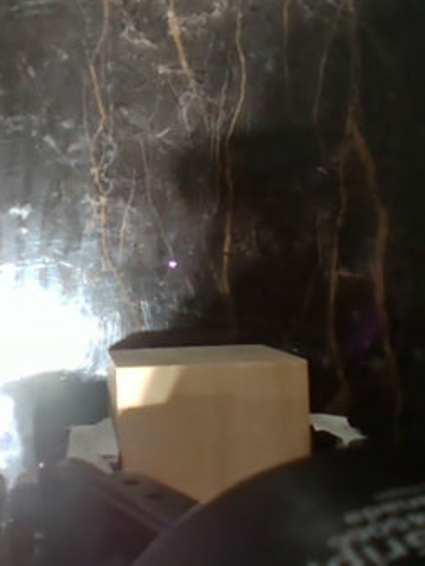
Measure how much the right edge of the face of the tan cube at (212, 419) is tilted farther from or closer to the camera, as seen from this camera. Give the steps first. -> Normal (right, down, forward): [0.18, -0.10, -0.98]
Result: Farther by 10°.
